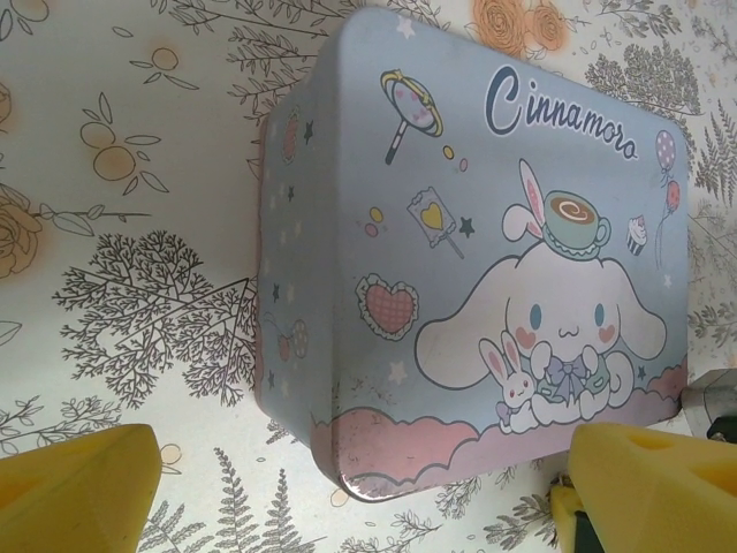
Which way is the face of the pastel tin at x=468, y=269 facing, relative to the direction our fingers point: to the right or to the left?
To the right.
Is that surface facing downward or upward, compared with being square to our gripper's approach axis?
Upward.
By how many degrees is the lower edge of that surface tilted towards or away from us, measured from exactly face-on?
2 degrees towards us.
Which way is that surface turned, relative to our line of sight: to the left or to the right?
To the right.
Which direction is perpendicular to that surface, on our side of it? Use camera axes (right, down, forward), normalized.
x=0.50, y=-0.01, z=-0.86
